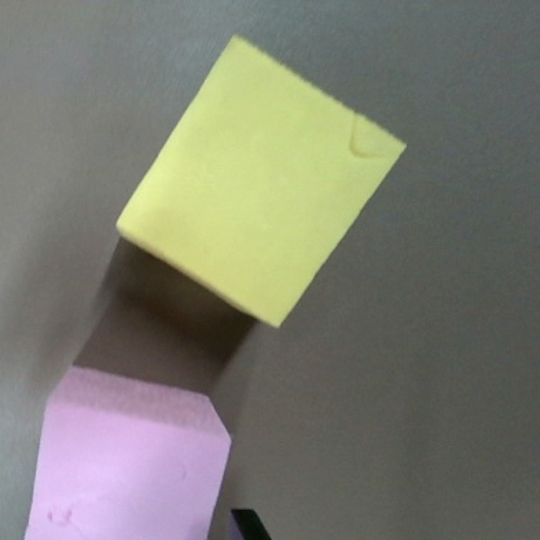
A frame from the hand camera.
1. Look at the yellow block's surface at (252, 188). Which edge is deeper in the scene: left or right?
right
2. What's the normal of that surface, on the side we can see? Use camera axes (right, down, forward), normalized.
[0.24, 0.05, -0.97]
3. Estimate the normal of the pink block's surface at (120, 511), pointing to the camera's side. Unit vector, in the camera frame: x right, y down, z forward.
[0.23, 0.02, -0.97]
